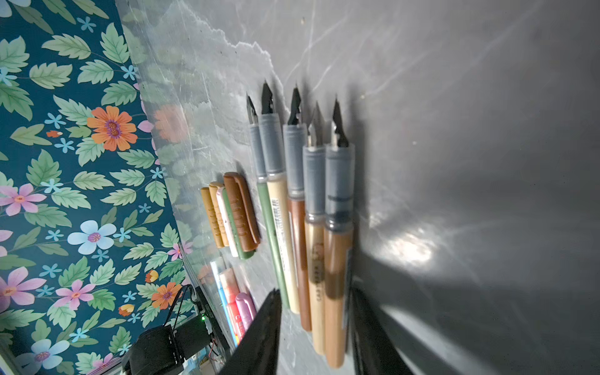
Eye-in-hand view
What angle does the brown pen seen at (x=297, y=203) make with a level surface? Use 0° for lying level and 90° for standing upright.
3°.

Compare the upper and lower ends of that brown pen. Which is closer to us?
The upper end.

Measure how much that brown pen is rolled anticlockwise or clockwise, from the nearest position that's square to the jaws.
2° anticlockwise.

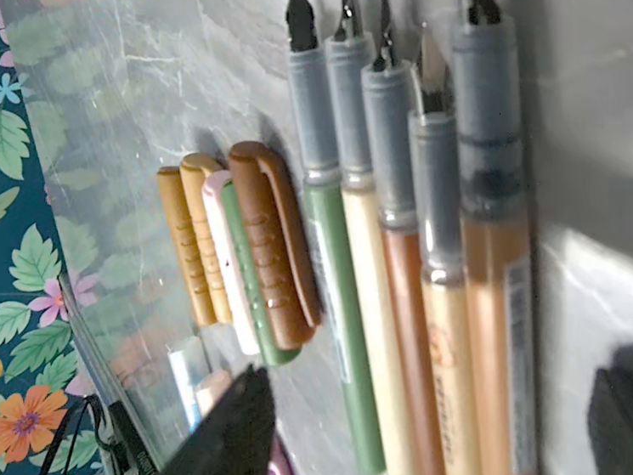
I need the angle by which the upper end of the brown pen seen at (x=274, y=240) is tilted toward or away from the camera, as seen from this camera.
19° toward the camera.

